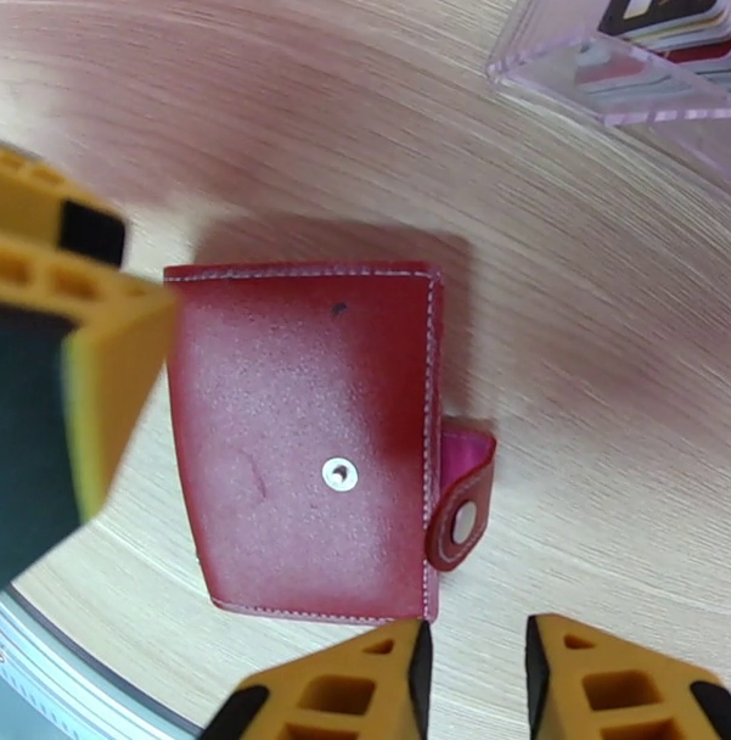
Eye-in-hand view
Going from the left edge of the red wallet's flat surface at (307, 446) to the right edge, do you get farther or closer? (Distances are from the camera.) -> closer
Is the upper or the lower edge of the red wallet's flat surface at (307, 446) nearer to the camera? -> the upper edge
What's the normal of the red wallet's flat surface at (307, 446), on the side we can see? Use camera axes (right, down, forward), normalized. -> (-0.17, 0.25, -0.95)
